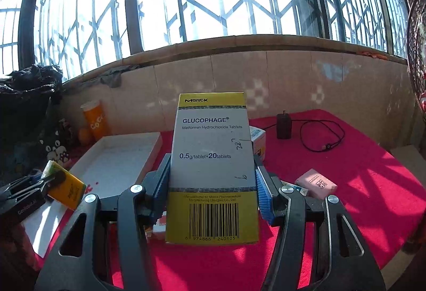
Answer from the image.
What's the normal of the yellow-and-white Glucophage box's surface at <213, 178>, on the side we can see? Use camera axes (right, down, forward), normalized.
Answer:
[-0.02, -0.46, -0.89]
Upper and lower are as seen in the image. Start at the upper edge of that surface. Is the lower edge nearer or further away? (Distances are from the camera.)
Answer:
Nearer.
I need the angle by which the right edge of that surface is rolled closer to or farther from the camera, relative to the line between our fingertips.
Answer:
Closer to the camera by 2°.
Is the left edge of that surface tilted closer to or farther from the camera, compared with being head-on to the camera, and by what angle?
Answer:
Farther from the camera by 1°.
